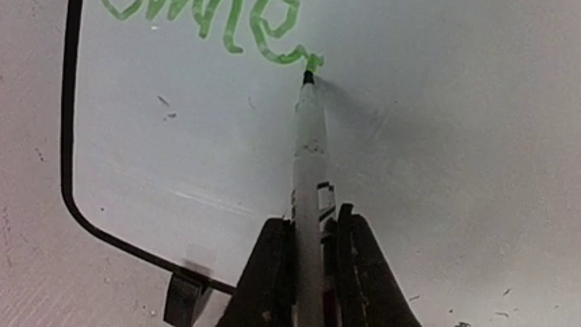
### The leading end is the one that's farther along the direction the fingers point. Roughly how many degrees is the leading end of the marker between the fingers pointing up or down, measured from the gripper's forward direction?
Down by 4 deg

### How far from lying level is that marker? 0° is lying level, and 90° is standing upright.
26 deg

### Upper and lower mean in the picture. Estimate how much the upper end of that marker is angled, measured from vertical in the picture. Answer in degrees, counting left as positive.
0

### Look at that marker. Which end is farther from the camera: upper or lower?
Upper

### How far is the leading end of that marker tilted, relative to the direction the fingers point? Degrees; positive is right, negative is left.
0

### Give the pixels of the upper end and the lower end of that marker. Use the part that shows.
(310, 71) and (312, 326)

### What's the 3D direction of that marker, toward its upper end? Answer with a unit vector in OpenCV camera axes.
(0.03, -0.67, 0.74)

